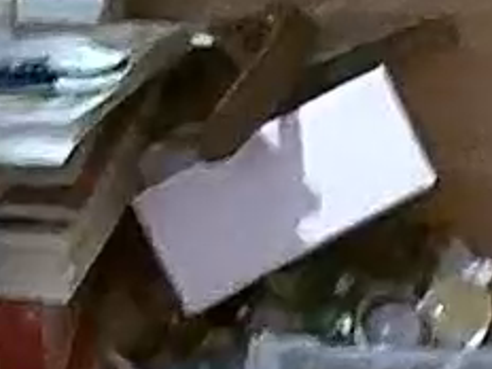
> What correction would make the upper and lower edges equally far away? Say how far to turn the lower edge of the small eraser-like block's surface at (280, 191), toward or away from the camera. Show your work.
Normal (right, down, forward): (-0.07, 0.08, -0.99)
Result: turn it toward the camera by 5 deg
